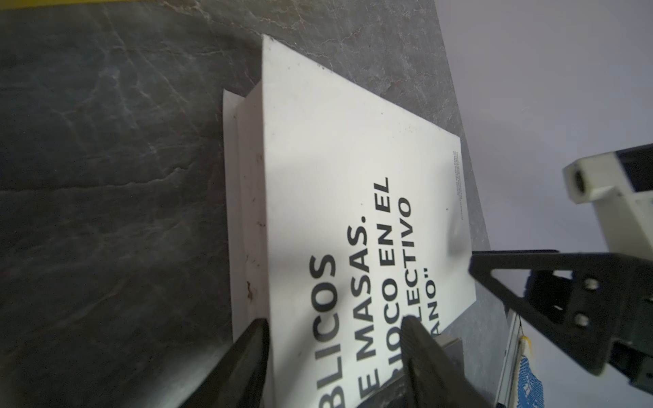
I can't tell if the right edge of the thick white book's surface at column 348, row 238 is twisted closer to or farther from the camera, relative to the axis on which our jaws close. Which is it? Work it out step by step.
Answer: Normal (right, down, forward): (0.65, -0.09, -0.75)
Line between the fingertips: (1.00, 0.00, 0.00)
Result: farther
